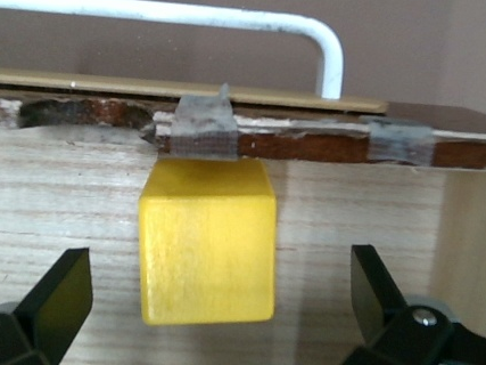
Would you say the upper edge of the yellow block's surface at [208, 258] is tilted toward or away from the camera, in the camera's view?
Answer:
Toward
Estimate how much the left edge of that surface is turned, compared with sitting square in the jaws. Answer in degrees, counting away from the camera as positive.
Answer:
-2
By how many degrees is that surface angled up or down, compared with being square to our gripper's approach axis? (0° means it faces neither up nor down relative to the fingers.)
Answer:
3° down
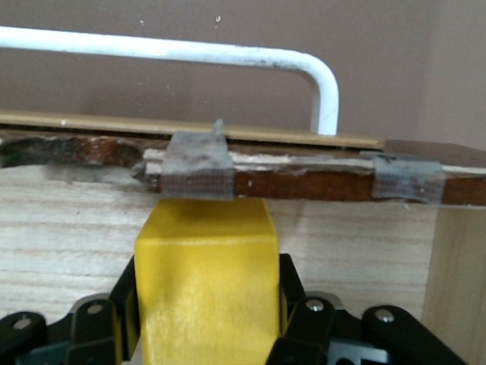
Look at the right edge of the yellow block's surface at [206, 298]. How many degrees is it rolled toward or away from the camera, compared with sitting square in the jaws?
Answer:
3° away
